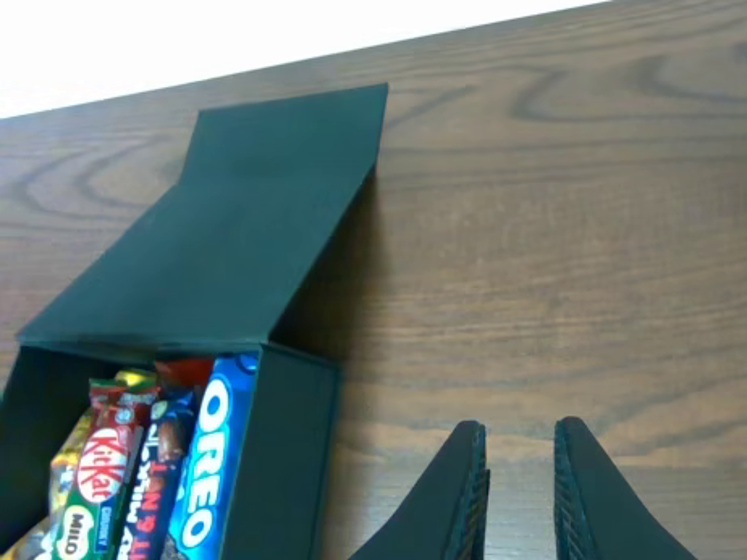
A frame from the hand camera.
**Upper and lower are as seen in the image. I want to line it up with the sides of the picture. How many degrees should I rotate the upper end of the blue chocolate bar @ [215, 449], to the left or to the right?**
Turn it left by 13°

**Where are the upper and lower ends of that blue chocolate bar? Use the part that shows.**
[237, 353] and [189, 559]

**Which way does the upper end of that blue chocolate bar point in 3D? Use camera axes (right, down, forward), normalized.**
(0.12, -0.92, 0.38)

